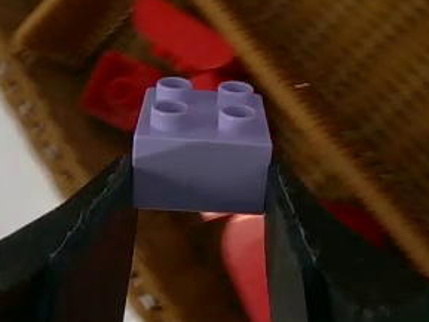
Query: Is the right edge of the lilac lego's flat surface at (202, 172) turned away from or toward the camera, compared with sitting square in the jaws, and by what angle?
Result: away by 2°
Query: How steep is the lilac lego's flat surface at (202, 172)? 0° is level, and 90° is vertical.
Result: 39°
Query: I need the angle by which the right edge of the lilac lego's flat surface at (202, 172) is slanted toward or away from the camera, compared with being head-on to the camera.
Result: 0°
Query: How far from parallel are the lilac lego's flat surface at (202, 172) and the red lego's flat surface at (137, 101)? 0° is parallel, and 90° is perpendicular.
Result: 31°
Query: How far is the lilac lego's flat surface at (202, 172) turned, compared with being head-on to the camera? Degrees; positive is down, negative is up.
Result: 28
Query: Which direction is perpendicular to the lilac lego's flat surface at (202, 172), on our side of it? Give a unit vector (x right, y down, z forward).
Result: x=0.02, y=0.45, z=-0.89
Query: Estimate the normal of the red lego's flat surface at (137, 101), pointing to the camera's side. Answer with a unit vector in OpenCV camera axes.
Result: x=-0.18, y=-0.04, z=-0.98
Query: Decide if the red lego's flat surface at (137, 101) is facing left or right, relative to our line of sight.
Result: left
